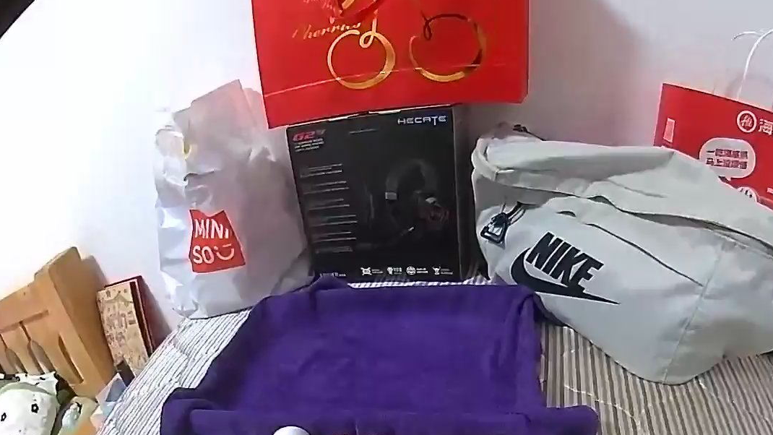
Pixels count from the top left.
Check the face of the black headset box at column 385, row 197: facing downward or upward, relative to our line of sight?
down

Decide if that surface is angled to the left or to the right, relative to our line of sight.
left

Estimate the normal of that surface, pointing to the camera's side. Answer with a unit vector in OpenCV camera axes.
[-0.28, 0.35, -0.89]

